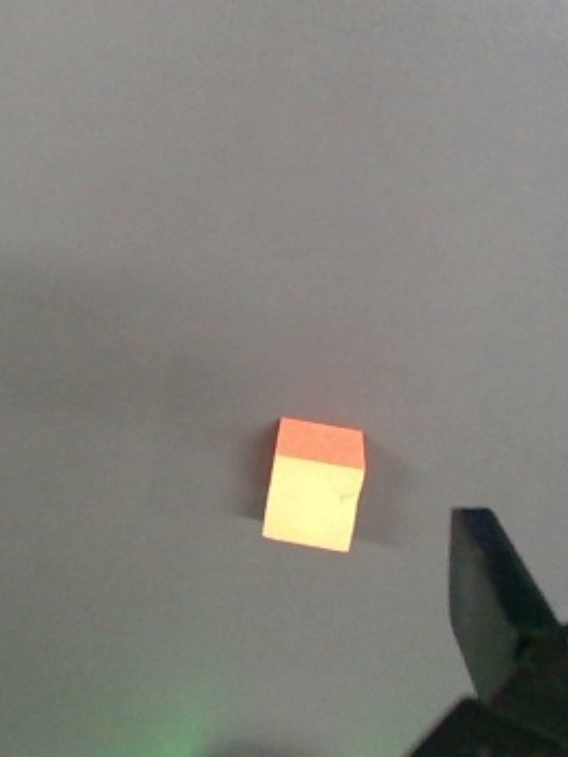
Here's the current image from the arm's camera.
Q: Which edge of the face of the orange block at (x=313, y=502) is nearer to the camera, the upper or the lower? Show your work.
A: Normal (right, down, forward): [-0.07, 0.36, -0.93]
Result: Upper.
